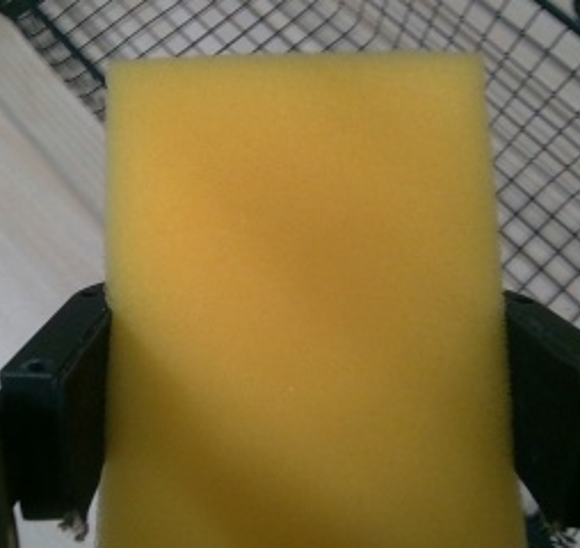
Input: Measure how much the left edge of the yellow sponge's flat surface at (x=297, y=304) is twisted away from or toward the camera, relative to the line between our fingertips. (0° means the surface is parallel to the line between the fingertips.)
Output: 0 degrees
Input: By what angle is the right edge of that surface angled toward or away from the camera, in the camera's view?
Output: Away from the camera by 6 degrees
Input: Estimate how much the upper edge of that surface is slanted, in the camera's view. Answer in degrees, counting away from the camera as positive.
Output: 1
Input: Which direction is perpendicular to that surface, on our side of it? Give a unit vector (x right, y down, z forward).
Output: x=0.08, y=-0.08, z=-0.99
